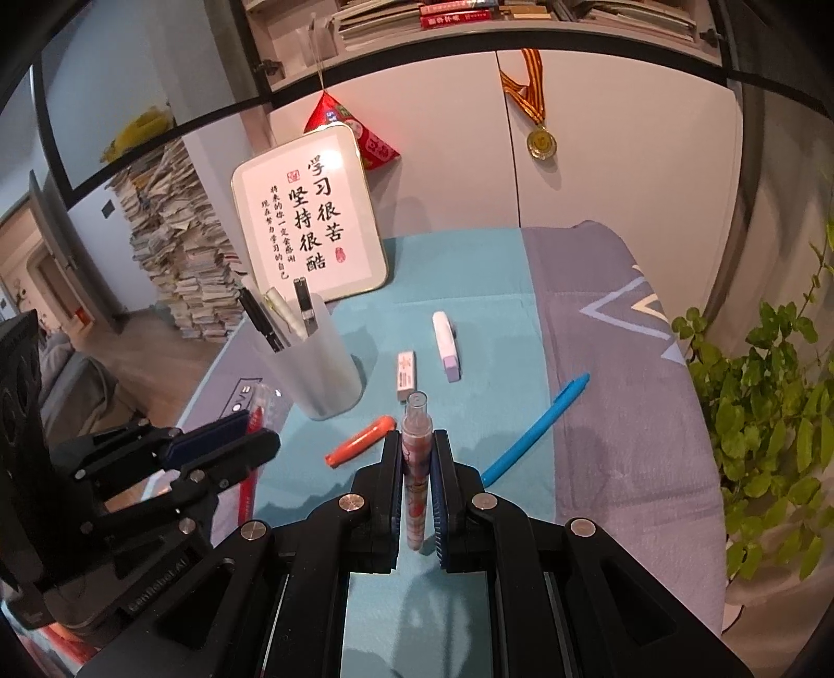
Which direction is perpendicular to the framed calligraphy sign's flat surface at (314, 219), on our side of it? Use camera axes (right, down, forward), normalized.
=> [-0.02, 0.31, -0.95]
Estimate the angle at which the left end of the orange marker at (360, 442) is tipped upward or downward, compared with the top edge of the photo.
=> 36° down.
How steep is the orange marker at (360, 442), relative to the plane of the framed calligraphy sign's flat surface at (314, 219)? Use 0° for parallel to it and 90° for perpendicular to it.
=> 26°.
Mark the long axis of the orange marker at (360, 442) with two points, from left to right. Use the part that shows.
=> (327, 465) and (393, 417)
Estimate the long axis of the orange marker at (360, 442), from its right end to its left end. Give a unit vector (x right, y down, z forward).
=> [-0.79, 0.55, -0.27]
